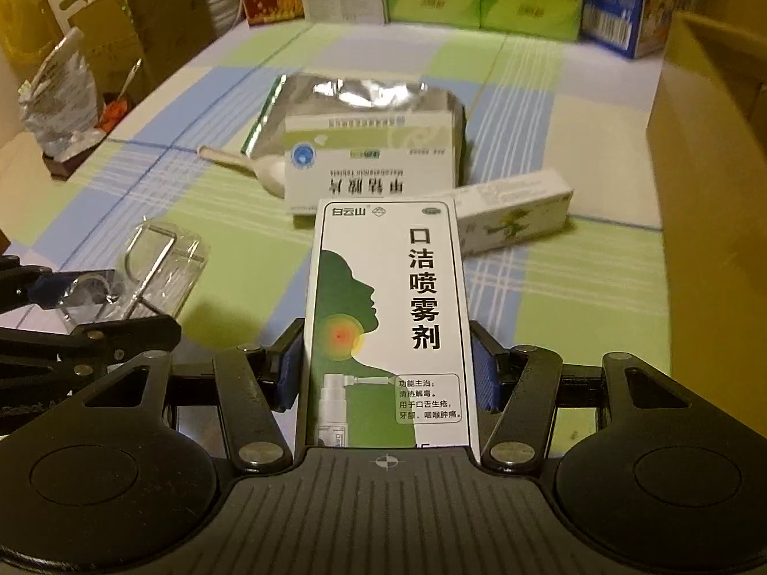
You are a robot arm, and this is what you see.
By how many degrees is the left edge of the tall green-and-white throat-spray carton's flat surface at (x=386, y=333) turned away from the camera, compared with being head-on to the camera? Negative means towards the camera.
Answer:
0
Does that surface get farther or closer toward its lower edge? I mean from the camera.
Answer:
Closer.
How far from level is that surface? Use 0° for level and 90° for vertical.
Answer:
7°.
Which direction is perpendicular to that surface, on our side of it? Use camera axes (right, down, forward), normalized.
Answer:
[-0.01, -0.50, -0.87]
